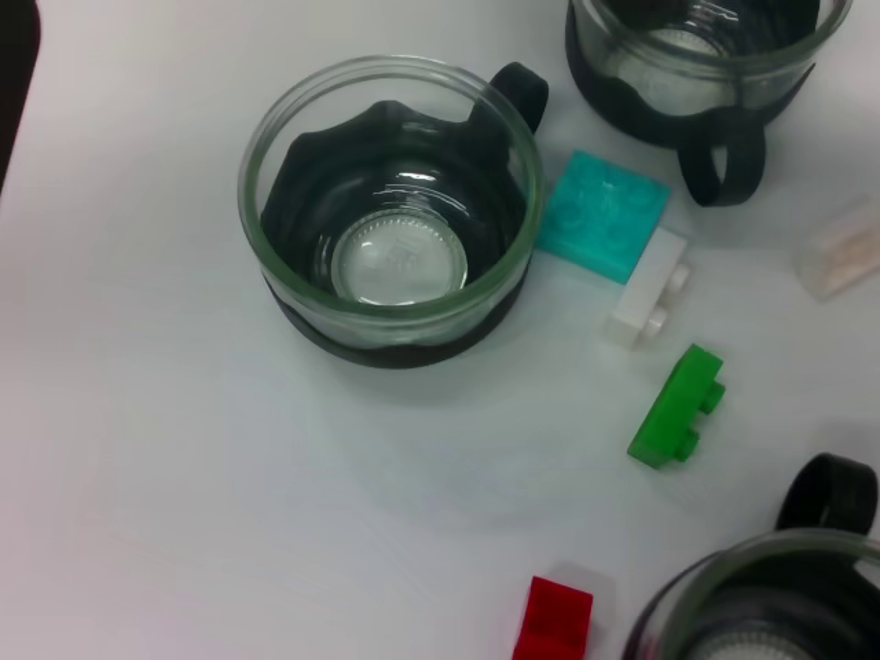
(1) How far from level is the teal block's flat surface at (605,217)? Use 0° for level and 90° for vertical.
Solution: 5 deg.
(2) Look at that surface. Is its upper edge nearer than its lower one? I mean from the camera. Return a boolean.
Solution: False
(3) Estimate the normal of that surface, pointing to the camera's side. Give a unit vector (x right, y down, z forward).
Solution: x=-0.03, y=-0.30, z=-0.95
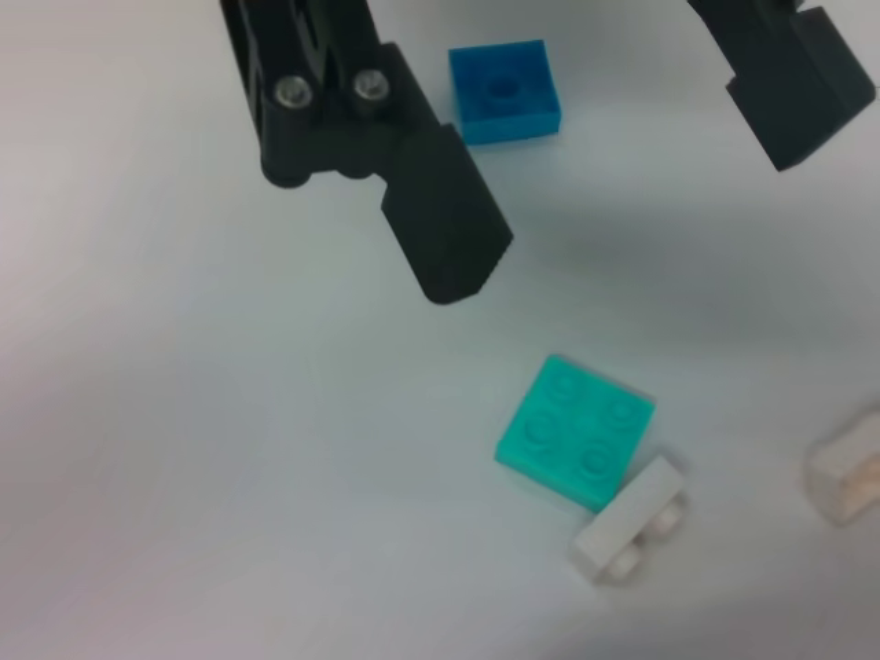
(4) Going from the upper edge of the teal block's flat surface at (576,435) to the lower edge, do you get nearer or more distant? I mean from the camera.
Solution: Nearer.
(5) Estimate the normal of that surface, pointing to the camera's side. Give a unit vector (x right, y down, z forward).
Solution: x=-0.01, y=-0.40, z=-0.92
